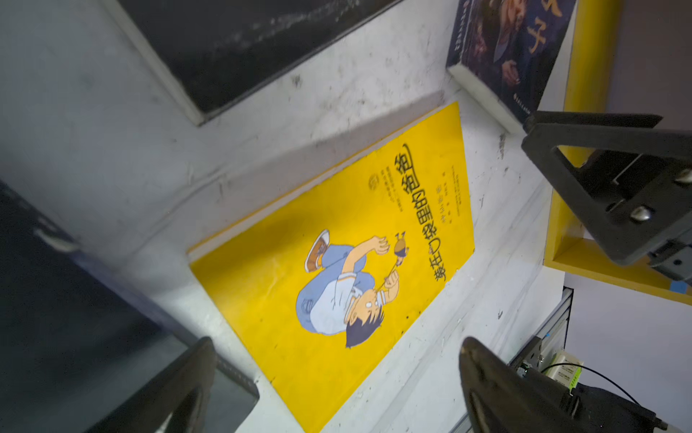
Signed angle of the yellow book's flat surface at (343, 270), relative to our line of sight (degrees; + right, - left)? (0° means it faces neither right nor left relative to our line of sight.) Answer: 41
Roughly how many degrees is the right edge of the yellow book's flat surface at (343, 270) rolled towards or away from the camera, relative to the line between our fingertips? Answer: away from the camera by 36 degrees
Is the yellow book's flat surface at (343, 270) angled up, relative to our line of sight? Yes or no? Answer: no
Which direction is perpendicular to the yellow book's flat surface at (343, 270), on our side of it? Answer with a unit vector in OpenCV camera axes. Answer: x=0.62, y=0.20, z=-0.76
